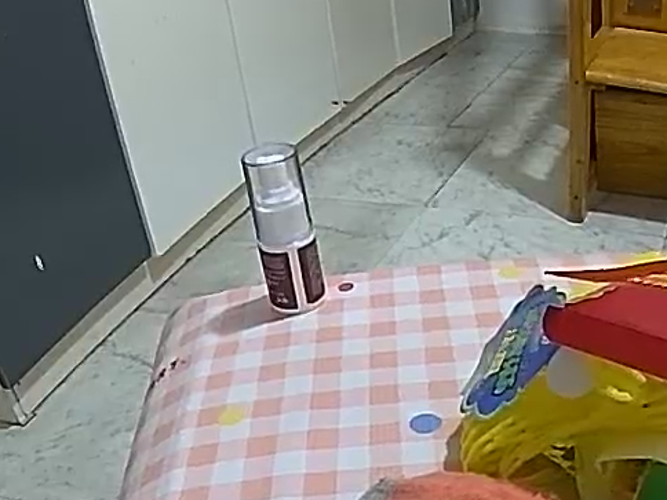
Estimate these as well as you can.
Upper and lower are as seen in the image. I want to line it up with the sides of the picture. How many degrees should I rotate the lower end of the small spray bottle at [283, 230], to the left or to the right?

Turn it left by 11°

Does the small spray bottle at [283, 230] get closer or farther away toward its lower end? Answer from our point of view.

Farther away

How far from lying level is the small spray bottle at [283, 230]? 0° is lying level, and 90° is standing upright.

81°

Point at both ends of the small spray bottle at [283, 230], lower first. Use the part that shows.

[300, 313] and [267, 147]

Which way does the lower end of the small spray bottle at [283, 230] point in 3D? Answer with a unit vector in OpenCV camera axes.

[0.16, 0.94, 0.31]

